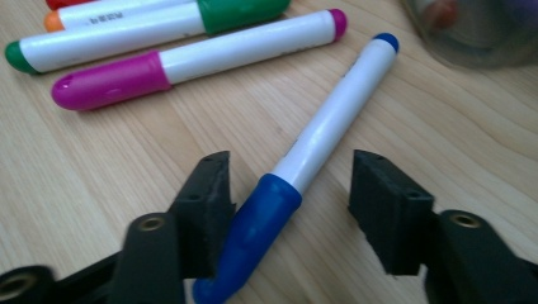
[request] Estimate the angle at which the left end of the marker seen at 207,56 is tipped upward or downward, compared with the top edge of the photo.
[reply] 15° downward
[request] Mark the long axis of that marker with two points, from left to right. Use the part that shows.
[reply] 53,99 and 345,19
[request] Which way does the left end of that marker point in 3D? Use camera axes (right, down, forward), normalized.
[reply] x=-0.94, y=0.32, z=-0.15
